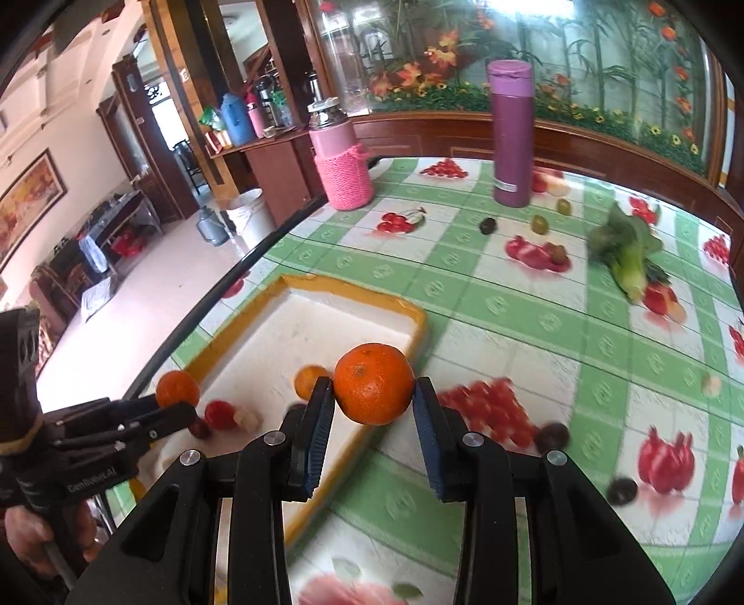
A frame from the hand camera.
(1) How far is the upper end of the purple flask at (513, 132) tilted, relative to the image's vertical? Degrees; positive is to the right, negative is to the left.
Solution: -3
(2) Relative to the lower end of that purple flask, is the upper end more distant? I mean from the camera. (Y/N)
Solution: N
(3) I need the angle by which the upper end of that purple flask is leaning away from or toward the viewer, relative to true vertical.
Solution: toward the viewer by 1°
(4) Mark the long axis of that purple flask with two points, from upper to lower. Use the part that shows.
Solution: (506, 59) and (512, 206)
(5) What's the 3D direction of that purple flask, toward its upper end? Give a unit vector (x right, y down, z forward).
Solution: (-0.23, -0.66, -0.71)
